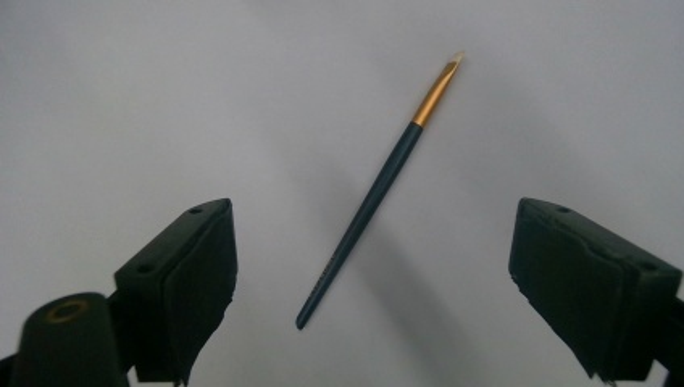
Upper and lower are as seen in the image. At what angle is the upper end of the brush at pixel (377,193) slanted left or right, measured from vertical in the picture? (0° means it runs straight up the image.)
30 deg right

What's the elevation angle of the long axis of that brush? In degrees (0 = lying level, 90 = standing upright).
1 deg

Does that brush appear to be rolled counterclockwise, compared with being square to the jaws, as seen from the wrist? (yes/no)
no

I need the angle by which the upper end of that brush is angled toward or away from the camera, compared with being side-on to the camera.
5 deg away

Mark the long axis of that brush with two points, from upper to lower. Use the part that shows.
(459,53) and (297,327)

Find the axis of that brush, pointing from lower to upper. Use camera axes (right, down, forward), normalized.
[0.51, -0.86, 0.02]

